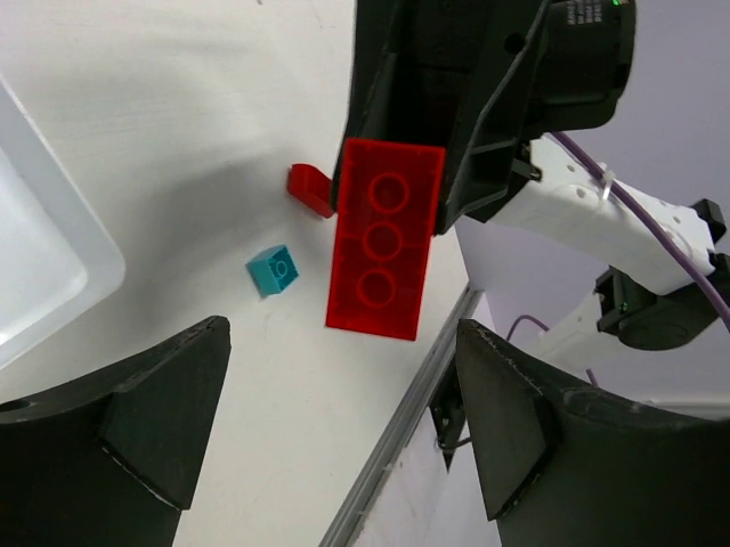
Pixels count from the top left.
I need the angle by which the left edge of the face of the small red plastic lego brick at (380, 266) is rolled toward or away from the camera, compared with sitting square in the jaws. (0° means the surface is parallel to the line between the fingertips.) away from the camera by 9 degrees
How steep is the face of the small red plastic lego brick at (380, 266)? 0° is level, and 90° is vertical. 70 degrees
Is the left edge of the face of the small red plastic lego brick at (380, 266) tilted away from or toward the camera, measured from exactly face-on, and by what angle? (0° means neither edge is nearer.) away from the camera by 7 degrees
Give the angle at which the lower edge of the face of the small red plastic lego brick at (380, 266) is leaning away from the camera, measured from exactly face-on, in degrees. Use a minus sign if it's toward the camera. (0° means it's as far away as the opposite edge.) 8
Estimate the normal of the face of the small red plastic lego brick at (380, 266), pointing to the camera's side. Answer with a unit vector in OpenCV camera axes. [-0.15, 0.15, -0.98]
